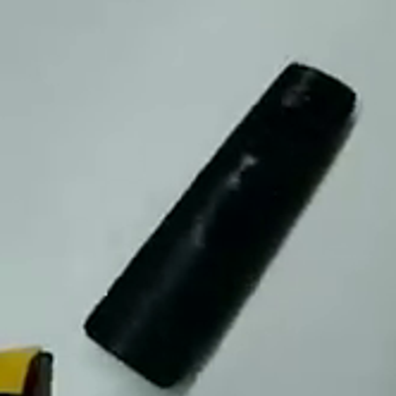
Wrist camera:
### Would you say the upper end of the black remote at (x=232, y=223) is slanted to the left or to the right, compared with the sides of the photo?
To the right.

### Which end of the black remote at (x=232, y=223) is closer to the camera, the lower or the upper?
The lower end.

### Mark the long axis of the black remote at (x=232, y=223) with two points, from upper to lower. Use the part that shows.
(x=329, y=74) and (x=134, y=370)

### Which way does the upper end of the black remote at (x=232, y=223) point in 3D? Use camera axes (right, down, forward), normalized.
[0.54, -0.76, 0.36]

